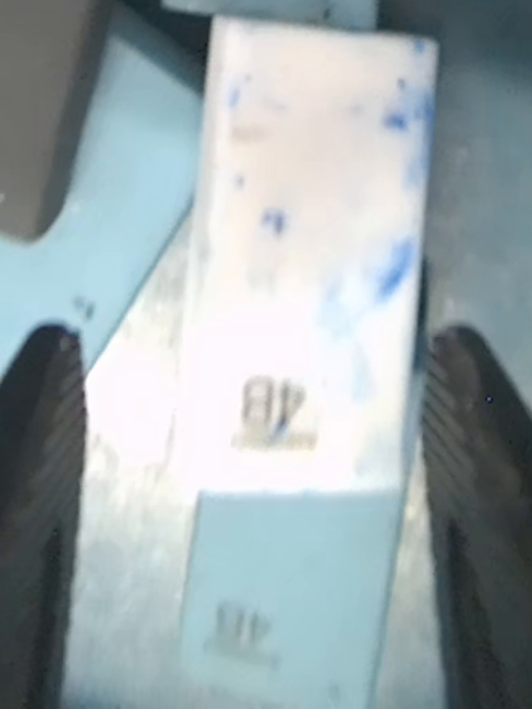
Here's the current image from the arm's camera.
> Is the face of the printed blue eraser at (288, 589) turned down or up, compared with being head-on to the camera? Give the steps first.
Normal (right, down, forward): x=-0.14, y=0.54, z=-0.83
Result: down
